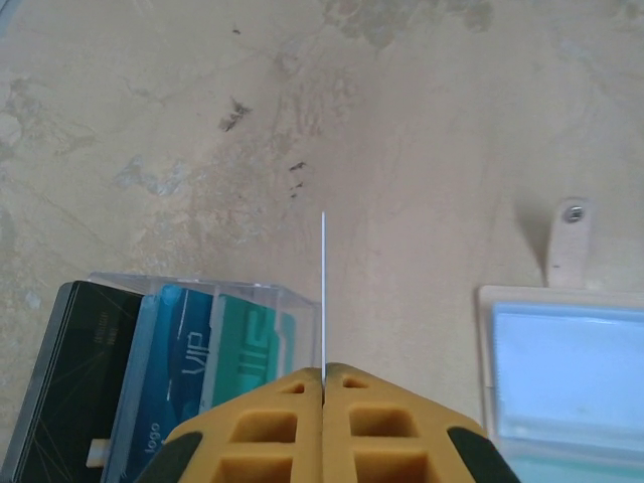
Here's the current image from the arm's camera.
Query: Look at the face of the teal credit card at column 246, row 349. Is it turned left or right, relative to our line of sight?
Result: Right
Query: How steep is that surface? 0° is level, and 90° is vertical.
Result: 56°
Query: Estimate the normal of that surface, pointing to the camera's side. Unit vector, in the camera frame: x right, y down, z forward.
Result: x=0.77, y=-0.23, z=-0.59
